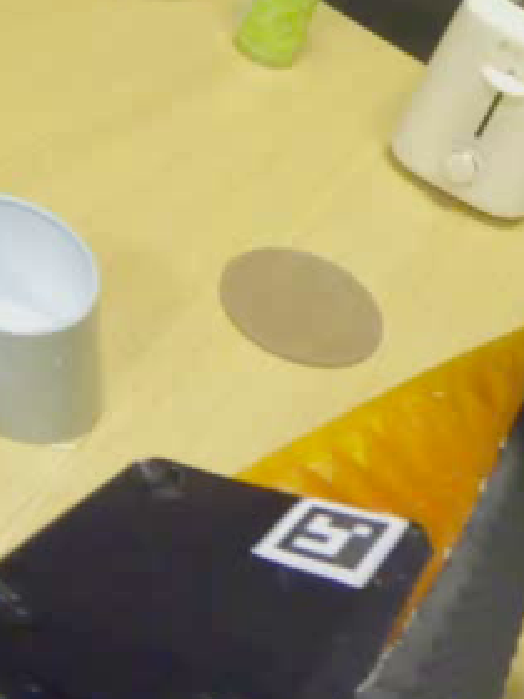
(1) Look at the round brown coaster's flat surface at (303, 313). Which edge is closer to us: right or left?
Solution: Left
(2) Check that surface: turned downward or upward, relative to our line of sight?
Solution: Up
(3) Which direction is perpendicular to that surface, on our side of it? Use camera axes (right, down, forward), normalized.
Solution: x=0.24, y=-0.66, z=-0.72
